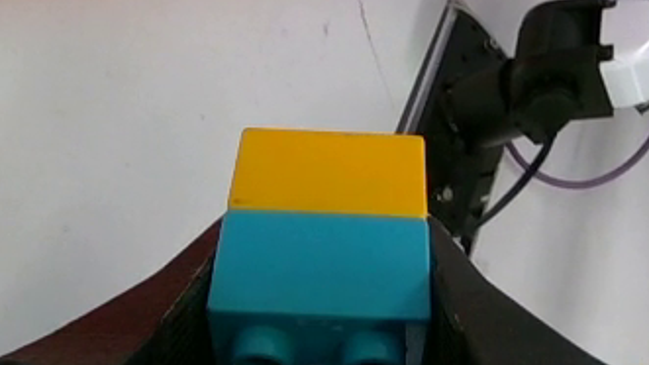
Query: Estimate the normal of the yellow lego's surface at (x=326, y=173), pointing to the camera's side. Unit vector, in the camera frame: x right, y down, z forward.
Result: [0.01, -0.68, -0.73]
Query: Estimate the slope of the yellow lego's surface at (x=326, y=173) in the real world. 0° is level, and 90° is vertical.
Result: 48 degrees
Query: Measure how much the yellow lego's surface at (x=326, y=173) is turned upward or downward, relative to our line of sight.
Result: 43 degrees upward
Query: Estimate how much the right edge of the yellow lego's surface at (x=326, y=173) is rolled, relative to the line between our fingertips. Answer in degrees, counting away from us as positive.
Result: 2
